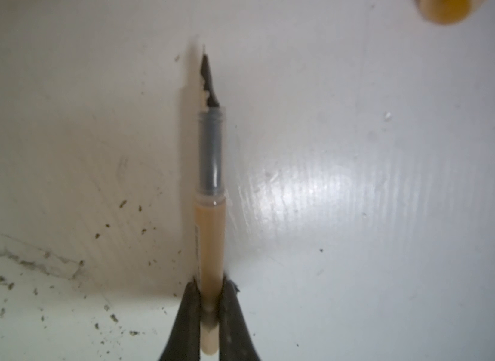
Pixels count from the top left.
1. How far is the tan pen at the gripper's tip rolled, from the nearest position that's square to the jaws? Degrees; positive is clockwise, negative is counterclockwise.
0
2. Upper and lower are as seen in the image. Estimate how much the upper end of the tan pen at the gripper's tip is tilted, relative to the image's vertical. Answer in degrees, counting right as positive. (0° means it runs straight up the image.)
0
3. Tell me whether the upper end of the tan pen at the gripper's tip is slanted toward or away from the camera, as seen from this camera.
toward
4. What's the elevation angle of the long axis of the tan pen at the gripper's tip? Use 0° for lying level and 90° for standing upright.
5 degrees
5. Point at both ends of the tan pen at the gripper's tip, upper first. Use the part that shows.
(210, 53) and (210, 354)
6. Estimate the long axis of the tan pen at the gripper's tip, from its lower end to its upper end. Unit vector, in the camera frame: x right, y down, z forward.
x=0.05, y=-0.96, z=-0.29
